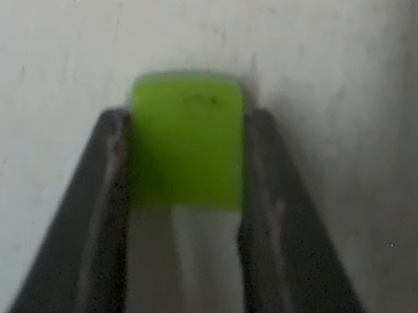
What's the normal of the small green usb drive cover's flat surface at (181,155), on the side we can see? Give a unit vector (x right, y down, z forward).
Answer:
x=0.01, y=0.30, z=-0.95
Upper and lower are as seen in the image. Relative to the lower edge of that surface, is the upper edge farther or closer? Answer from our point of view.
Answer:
closer
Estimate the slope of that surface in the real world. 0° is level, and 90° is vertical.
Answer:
5 degrees
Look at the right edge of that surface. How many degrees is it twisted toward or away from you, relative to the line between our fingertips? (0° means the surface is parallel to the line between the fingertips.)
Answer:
1 degree toward
